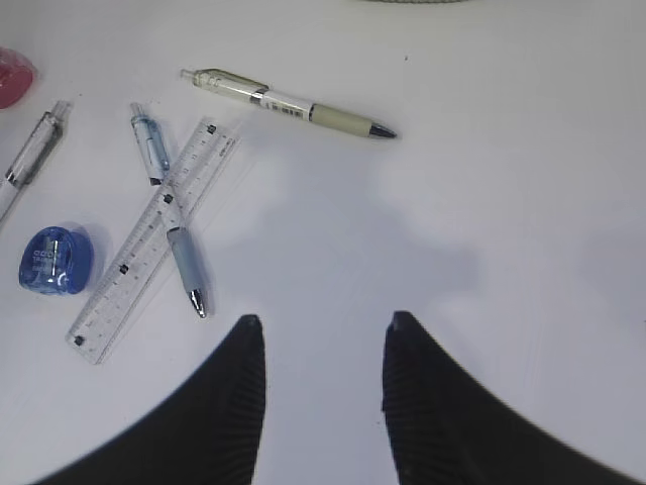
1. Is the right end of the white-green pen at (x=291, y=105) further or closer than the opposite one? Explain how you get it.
Ends: right (x=395, y=137); left (x=181, y=70)
Axis, left to right (right, down, forward): [0.91, 0.34, -0.22]
Result: Closer.
